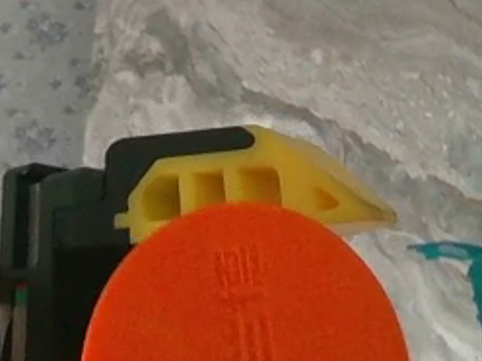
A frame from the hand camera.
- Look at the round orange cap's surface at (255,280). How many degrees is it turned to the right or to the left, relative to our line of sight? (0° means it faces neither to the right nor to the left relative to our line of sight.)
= 4° to the right
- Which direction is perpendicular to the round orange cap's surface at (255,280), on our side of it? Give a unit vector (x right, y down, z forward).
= [0.05, -0.20, -0.98]
